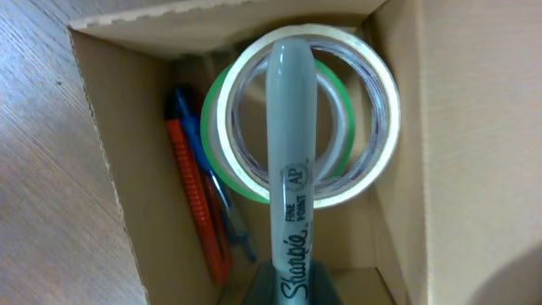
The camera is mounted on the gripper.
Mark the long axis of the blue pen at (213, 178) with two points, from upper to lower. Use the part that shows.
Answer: (172, 90) and (252, 262)
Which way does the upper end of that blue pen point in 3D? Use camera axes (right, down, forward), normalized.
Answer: x=-0.27, y=-0.84, z=-0.47
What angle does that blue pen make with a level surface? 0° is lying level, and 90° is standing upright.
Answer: 19 deg
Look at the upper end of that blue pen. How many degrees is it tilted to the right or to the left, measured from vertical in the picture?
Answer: 25 deg left
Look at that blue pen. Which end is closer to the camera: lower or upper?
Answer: upper
